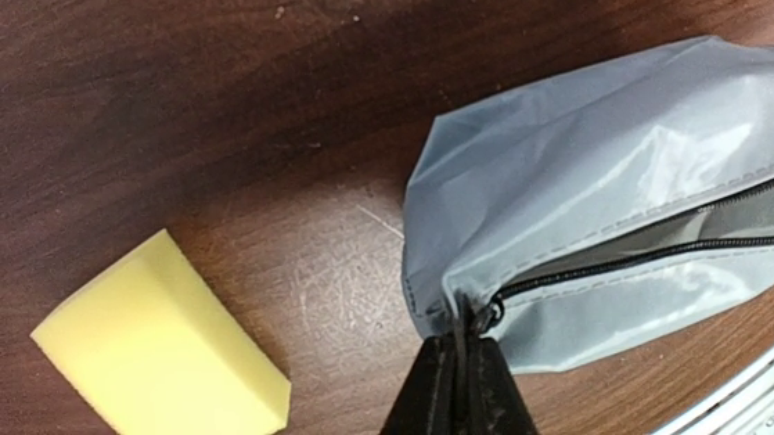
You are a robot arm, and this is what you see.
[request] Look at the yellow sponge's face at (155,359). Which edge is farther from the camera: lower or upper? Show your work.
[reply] Normal (right, down, forward): x=0.13, y=0.25, z=-0.96
Result: lower
